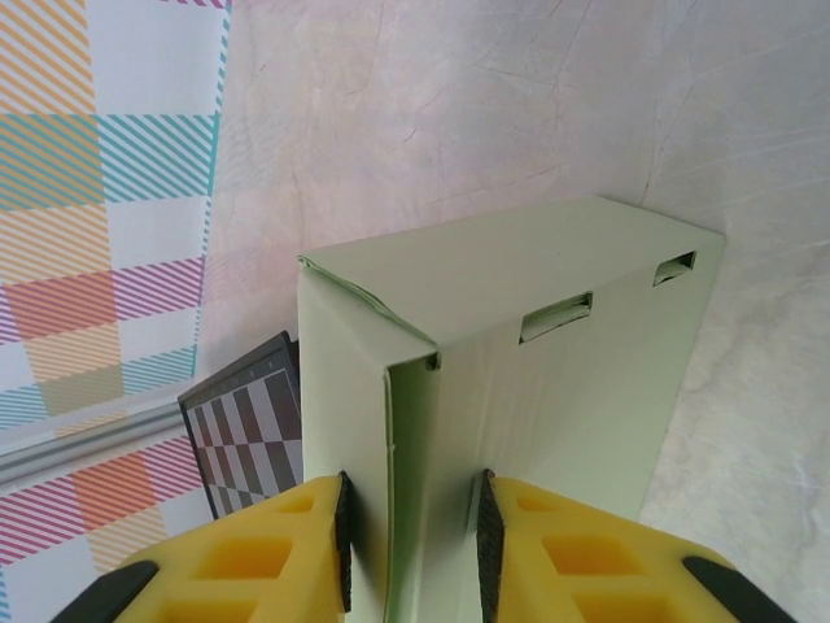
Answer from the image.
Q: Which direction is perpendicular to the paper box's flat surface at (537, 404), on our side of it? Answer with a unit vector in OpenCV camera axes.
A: x=0.64, y=0.34, z=-0.69
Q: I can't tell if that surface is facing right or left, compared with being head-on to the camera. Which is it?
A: Right
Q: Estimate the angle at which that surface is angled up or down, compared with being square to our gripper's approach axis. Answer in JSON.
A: {"direction": "down", "degrees": 1}
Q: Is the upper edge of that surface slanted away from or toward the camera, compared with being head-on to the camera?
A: Toward
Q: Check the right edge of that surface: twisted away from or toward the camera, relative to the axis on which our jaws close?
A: Away
